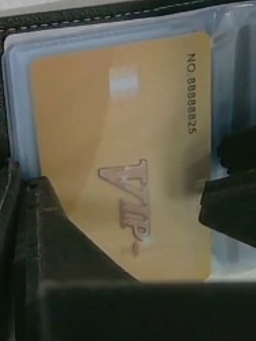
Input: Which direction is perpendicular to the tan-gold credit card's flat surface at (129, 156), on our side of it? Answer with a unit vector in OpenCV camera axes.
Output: x=0.43, y=0.37, z=-0.82
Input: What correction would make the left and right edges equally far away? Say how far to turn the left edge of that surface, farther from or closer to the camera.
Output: Turn it farther from the camera by 28 degrees
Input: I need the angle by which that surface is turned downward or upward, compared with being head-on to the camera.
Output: Downward by 22 degrees
